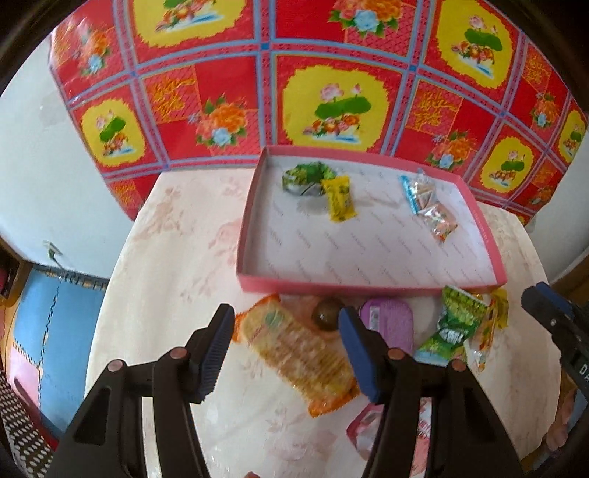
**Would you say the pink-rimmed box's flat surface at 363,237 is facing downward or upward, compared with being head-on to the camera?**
upward

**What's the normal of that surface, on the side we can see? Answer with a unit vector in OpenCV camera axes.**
(0.05, -0.56, -0.83)

